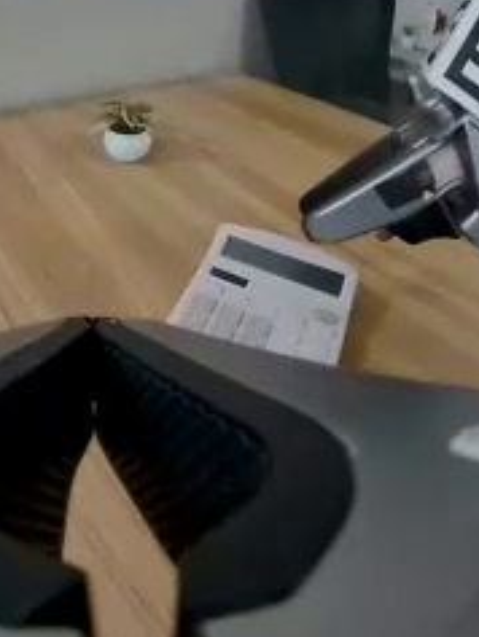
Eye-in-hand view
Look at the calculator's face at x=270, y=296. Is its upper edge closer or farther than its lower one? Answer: Farther
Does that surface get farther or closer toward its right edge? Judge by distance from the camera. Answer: Farther
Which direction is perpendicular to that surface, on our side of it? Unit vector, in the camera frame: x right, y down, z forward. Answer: (0.17, -0.50, -0.85)
